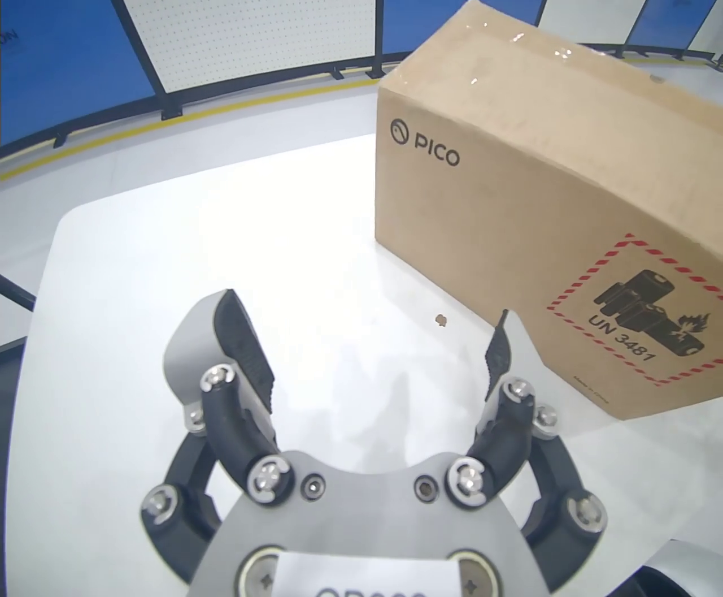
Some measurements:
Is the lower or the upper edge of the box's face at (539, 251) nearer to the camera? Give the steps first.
Normal (right, down, forward): [-0.71, 0.61, -0.36]
Result: Upper.
